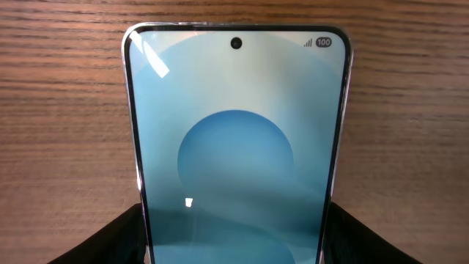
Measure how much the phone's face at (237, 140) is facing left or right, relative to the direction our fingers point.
0 deg
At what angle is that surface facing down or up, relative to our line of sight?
Down by 19 deg
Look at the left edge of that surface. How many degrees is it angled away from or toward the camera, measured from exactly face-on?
Toward by 1 deg
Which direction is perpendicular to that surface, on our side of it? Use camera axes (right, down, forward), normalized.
x=0.00, y=0.29, z=-0.96
